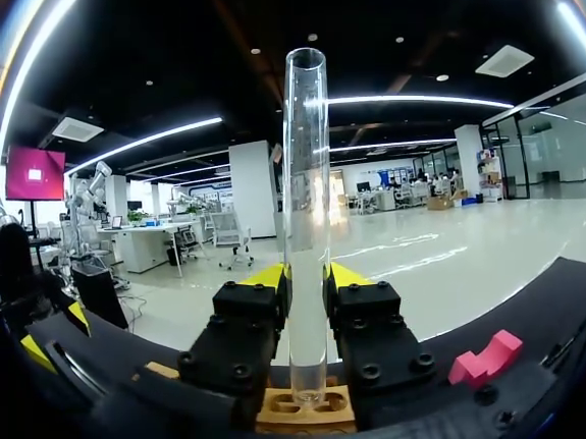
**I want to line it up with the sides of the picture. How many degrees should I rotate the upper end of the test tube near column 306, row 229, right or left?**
Turn it right by 1 deg.

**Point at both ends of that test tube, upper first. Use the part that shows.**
column 306, row 48 and column 310, row 406

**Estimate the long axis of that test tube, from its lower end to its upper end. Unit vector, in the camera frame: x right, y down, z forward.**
[-0.01, -1.00, -0.05]

